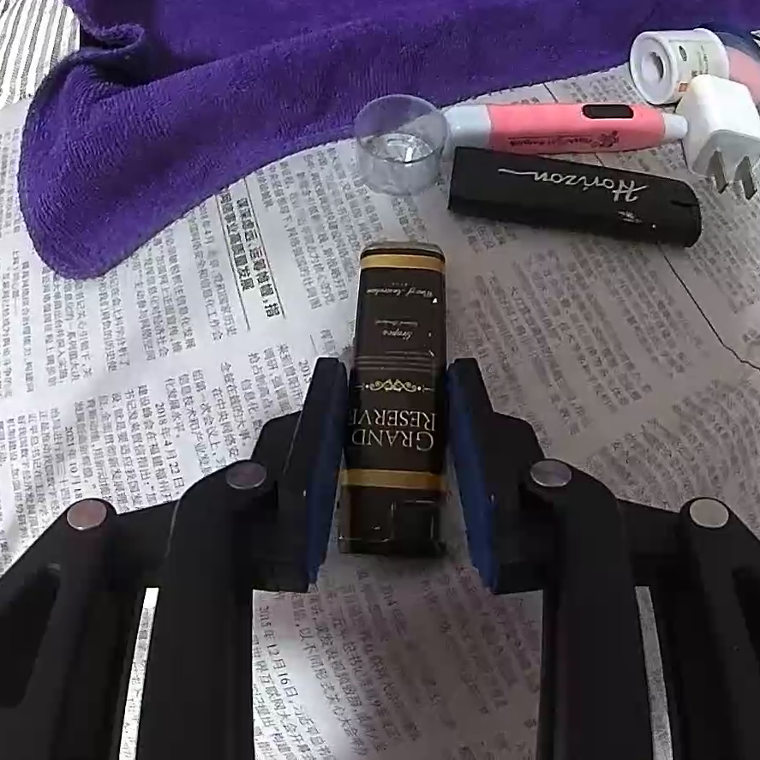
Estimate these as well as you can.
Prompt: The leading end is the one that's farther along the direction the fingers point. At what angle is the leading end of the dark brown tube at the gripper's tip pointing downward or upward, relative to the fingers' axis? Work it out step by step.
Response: Ends: upper <401, 243>; lower <386, 555>
Axis, lower to upper (right, down, forward): [0.06, -0.95, 0.29]
Fingers: [0.02, -0.51, 0.86]
Result: 42 degrees up

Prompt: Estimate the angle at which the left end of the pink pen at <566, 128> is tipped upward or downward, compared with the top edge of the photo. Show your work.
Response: Ends: left <445, 131>; right <686, 129>
Result: 0 degrees

